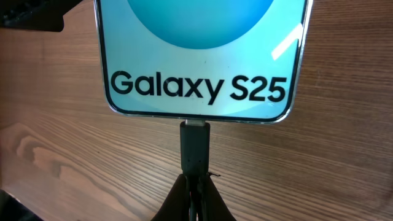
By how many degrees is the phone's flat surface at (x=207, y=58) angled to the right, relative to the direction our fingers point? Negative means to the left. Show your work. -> Normal (right, down, forward): x=-0.12, y=0.29, z=-0.95
Fingers: x=0.00, y=-0.42, z=0.91
Result: -7
